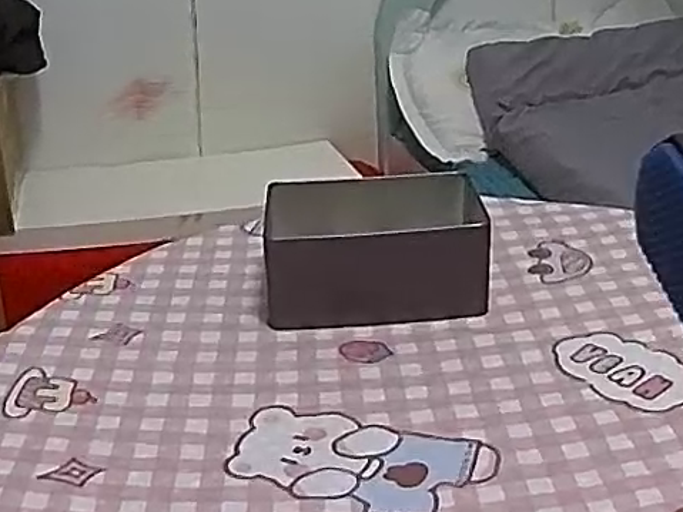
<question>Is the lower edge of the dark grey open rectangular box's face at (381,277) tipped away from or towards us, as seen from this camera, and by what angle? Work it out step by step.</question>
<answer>Normal (right, down, forward): (0.05, 0.44, -0.90)
Result: Away by 28 deg</answer>
